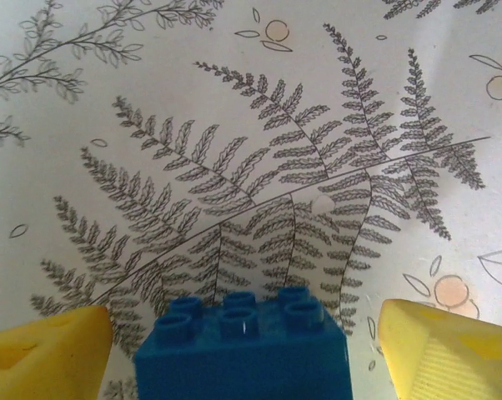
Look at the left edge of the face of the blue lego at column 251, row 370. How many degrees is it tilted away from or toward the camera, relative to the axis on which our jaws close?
0°
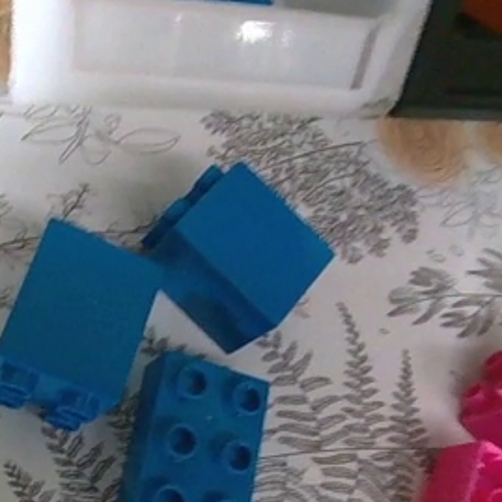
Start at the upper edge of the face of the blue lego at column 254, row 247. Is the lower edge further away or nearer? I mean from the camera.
nearer
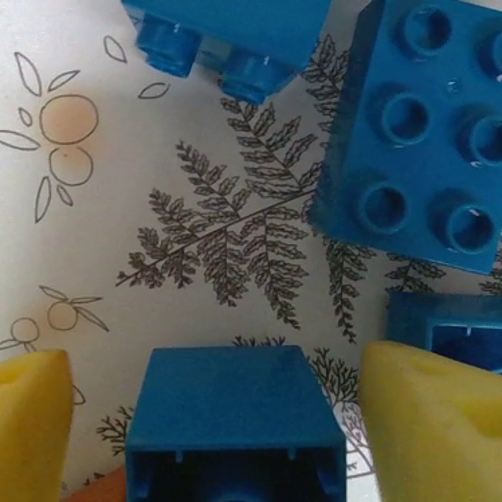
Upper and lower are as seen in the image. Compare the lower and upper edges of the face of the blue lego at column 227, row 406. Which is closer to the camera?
the lower edge
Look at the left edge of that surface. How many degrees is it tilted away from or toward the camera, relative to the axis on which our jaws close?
1° away from the camera
